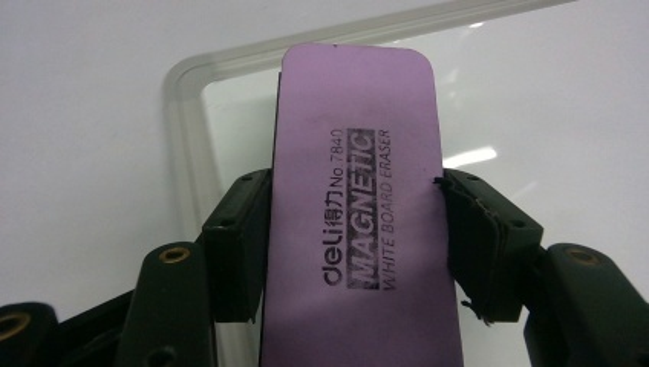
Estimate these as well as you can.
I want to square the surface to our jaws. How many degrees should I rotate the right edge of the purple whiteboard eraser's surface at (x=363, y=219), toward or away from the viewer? Turn it toward the viewer by 3 degrees.
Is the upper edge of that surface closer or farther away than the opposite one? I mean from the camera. Farther away.
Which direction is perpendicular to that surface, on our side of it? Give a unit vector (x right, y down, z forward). (0.06, -0.34, -0.94)
